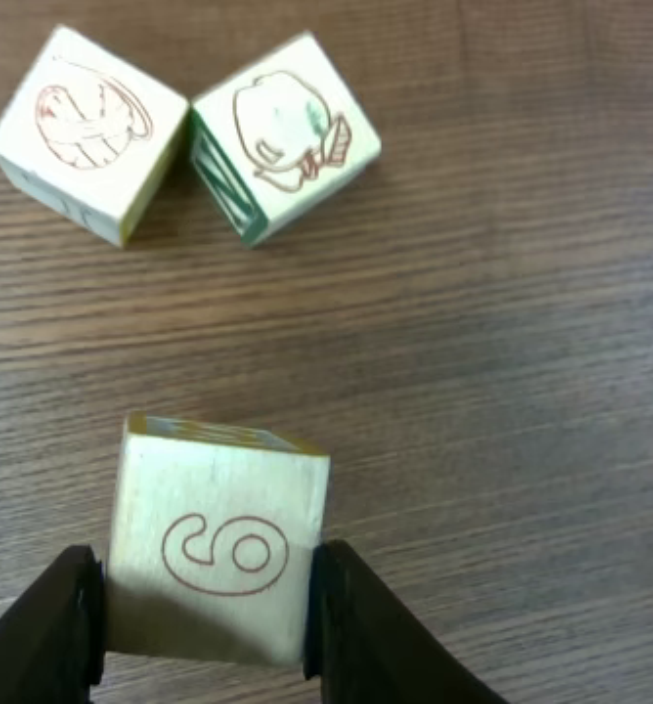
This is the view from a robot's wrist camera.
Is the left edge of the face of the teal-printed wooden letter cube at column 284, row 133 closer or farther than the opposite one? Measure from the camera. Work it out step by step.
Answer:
Normal (right, down, forward): x=0.29, y=0.00, z=-0.96
Result: closer
